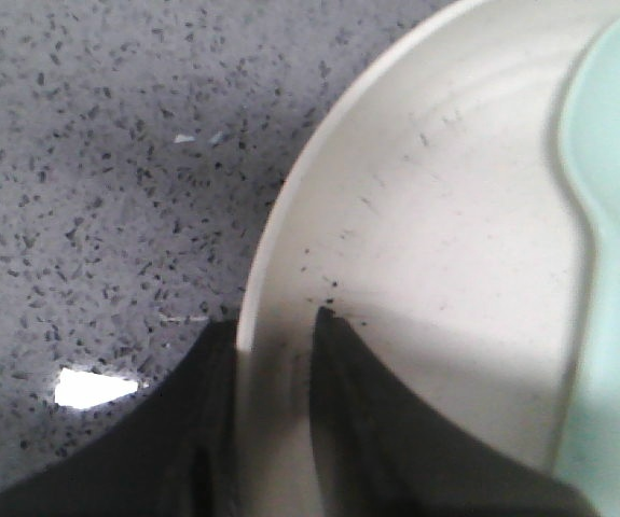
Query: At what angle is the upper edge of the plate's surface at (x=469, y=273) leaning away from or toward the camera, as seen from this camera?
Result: 1° toward
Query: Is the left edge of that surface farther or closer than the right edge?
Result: closer
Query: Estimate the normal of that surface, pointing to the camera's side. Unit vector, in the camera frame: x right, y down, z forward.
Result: x=0.10, y=0.00, z=-0.99
